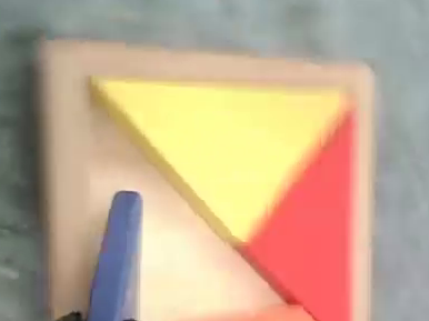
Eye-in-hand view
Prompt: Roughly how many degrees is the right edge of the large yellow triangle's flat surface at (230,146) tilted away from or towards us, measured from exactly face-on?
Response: 37° away

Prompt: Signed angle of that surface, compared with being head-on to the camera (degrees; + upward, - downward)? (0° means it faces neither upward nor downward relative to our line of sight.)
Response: 6

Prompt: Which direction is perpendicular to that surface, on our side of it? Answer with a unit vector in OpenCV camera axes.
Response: [0.58, -0.06, -0.81]

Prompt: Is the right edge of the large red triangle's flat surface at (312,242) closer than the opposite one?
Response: No

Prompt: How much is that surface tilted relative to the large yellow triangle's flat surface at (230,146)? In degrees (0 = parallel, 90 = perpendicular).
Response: 1°

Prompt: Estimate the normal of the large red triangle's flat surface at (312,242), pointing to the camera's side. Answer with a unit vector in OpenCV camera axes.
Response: [0.58, -0.05, -0.81]

